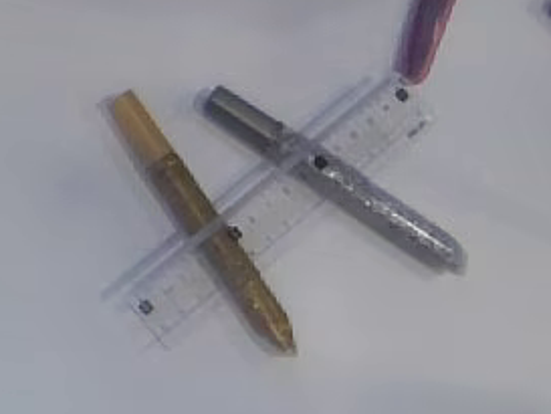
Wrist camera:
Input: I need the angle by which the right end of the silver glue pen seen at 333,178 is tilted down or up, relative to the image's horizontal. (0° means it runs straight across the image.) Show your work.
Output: Ends: right 466,266; left 209,96
Result: Down by 33 deg
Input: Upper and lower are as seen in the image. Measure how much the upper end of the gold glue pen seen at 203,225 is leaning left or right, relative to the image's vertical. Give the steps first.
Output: Ends: upper 116,99; lower 292,354
Result: Left by 35 deg
